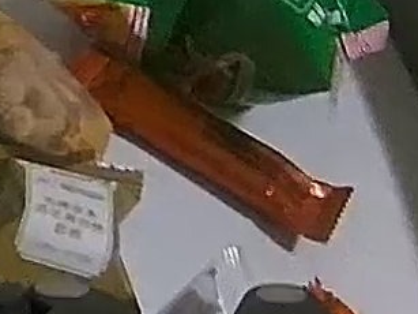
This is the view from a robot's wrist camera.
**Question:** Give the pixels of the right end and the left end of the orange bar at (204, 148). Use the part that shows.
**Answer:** (332, 235) and (70, 63)

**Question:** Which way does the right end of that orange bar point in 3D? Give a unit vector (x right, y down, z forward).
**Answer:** x=0.84, y=0.52, z=-0.15

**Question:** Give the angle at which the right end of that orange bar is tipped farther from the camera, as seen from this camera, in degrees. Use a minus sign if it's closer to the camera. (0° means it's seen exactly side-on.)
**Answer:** -10

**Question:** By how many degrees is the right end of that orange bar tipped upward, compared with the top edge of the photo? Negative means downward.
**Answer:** -33

